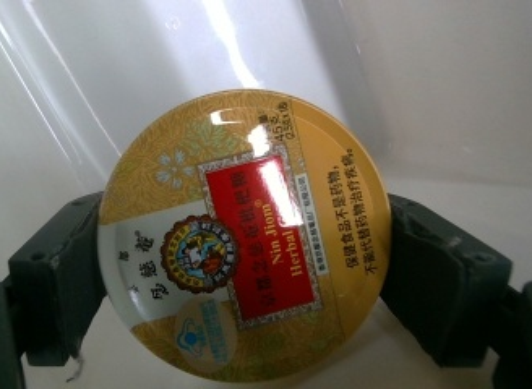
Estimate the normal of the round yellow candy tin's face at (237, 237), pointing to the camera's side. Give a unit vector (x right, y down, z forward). x=0.21, y=0.14, z=-0.97
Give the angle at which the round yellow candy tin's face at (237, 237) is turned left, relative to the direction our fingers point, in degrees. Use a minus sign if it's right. -3
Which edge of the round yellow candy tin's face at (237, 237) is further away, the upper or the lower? lower
